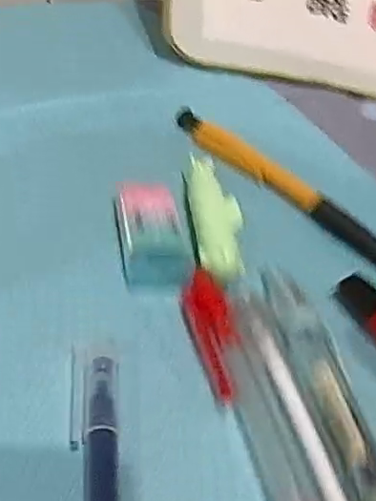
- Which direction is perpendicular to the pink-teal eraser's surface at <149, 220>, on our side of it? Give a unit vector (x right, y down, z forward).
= (0.20, -0.77, -0.60)
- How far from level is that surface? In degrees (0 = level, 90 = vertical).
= 1 degree.
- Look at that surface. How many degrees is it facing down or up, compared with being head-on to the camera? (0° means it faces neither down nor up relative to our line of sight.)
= Up by 55 degrees.
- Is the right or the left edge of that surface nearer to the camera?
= The left edge.
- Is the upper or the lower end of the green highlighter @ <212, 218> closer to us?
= The lower end.
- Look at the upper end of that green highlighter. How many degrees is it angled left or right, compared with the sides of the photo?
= Left by 15 degrees.
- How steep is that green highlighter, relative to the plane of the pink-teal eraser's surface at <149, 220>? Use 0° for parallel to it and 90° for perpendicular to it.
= 2 degrees.
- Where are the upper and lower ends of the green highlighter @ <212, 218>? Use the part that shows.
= <194, 153> and <229, 283>
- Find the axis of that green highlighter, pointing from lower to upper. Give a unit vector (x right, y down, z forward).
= (-0.12, -0.66, 0.74)
